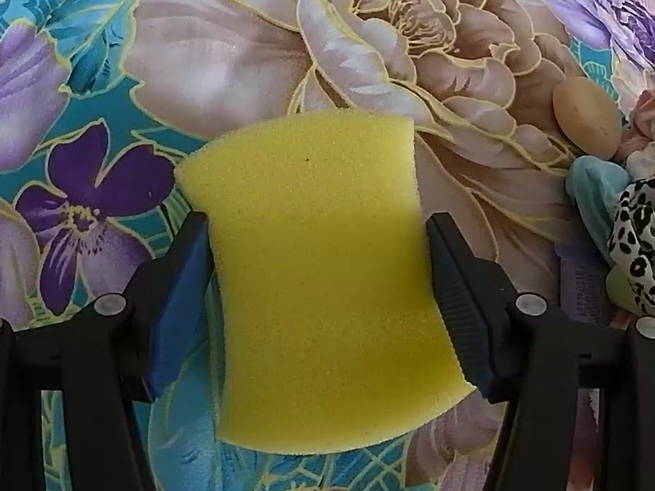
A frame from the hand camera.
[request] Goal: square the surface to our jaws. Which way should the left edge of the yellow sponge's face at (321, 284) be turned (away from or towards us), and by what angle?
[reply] turn it 2 degrees away from us
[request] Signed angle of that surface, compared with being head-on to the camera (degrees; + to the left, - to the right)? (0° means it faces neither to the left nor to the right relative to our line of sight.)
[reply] -4
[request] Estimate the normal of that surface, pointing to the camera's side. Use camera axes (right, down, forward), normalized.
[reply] (0.08, -0.15, -0.98)
